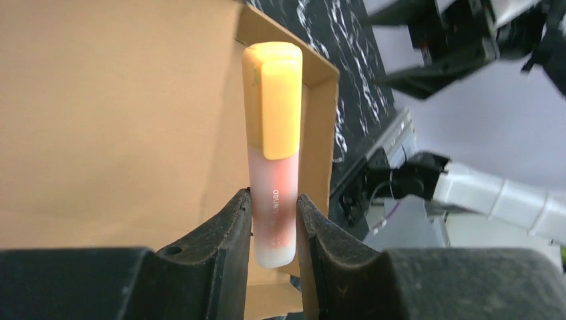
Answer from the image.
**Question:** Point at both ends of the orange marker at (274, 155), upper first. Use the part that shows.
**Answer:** (272, 42) and (275, 267)

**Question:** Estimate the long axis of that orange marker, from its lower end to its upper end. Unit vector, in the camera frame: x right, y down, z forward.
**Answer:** [0.00, -0.86, -0.51]

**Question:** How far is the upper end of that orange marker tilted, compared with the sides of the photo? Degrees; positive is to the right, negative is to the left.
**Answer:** -1

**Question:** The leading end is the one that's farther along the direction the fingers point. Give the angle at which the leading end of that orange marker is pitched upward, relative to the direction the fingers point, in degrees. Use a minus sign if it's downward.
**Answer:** 71

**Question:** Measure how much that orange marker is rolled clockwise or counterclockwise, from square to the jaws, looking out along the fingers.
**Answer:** counterclockwise by 1°

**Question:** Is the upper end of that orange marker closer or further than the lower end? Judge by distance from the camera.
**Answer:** closer

